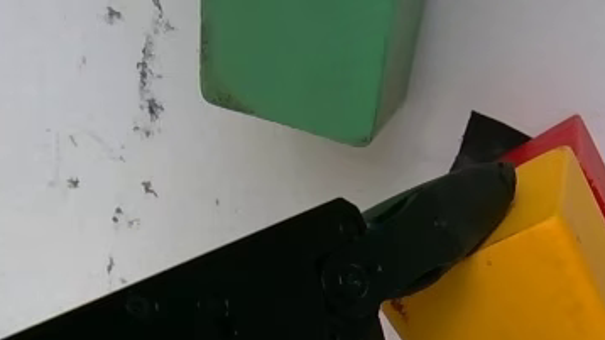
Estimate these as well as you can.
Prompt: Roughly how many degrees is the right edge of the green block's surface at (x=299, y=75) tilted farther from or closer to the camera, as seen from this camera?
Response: 13° closer

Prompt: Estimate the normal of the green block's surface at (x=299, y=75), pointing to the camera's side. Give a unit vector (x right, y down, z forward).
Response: x=-0.23, y=0.22, z=-0.95

